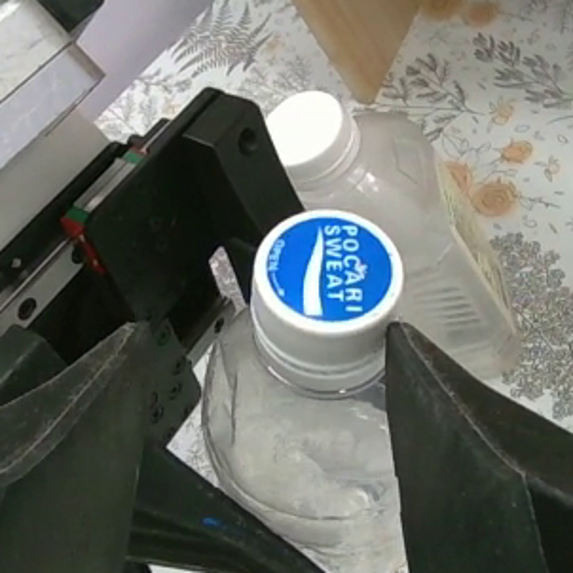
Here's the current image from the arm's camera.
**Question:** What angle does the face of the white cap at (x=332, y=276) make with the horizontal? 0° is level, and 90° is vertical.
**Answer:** 30 degrees

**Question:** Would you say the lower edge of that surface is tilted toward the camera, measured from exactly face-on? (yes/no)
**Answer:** yes

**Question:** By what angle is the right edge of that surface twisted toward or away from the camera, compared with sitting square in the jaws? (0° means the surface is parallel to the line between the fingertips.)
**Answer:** away by 2 degrees

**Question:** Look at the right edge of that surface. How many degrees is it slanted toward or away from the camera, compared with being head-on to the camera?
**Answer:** away by 6 degrees

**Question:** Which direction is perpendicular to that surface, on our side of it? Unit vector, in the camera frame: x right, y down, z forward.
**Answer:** (0.04, -0.46, -0.89)

